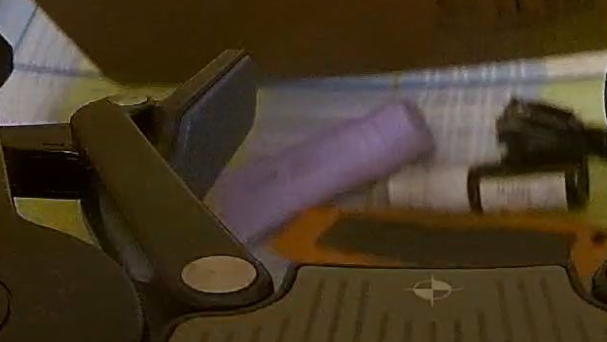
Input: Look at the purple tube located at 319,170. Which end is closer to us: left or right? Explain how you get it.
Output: Ends: right 424,120; left 213,216
Axis, left to right (right, down, forward): [0.83, -0.40, -0.40]
Result: Right
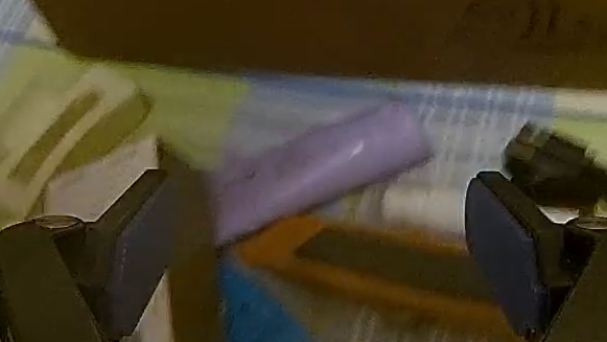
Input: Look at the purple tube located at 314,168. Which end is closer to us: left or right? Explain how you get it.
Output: Ends: right 421,124; left 205,210
Axis, left to right (right, down, forward): [0.92, -0.37, -0.16]
Result: Right
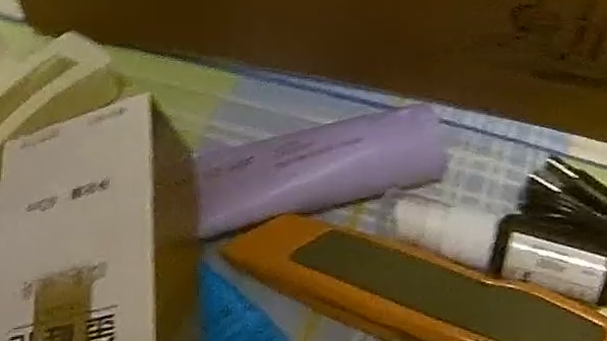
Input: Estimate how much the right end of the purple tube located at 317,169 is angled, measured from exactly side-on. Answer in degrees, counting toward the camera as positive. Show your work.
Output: Ends: right 444,135; left 190,202
Axis, left to right (right, down, forward): [0.97, -0.25, 0.02]
Result: -2
